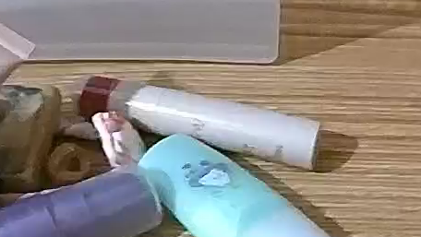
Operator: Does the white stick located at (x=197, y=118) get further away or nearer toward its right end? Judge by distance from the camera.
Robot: Nearer
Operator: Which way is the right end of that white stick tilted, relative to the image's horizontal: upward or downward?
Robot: Down
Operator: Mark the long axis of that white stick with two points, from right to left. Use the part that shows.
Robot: (x=319, y=151) and (x=74, y=89)
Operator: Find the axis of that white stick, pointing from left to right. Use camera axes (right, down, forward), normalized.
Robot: [0.92, 0.23, -0.31]
